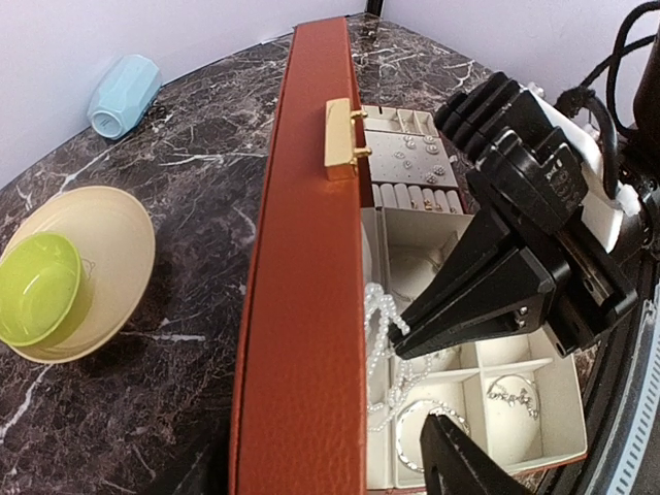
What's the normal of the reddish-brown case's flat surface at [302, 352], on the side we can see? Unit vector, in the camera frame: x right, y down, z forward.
(-0.15, -0.51, -0.84)
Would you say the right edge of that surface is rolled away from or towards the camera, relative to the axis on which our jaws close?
towards
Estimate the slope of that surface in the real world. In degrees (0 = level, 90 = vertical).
14°
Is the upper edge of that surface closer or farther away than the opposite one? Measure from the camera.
farther away
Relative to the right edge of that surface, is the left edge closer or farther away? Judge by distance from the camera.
farther away
